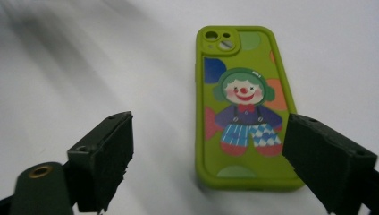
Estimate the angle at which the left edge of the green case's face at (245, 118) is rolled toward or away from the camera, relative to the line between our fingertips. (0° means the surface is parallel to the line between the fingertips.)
away by 3°
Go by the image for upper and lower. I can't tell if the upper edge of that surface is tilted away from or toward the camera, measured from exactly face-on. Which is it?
away
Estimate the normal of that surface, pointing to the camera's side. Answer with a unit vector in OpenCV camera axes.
x=-0.04, y=-0.51, z=-0.86
